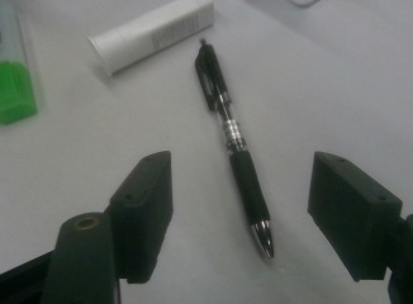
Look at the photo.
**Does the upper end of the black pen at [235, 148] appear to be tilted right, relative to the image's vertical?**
No.

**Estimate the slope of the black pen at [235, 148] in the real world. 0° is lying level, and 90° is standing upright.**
2°.

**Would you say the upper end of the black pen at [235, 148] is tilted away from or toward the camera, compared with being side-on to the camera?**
Away from the camera.

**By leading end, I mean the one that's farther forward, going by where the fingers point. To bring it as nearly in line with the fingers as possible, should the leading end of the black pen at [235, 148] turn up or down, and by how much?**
Turn it 42° down.

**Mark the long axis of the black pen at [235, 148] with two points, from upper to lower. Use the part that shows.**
[198, 41] and [273, 257]

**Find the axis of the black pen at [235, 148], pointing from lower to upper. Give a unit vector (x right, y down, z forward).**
(-0.24, -0.84, 0.49)

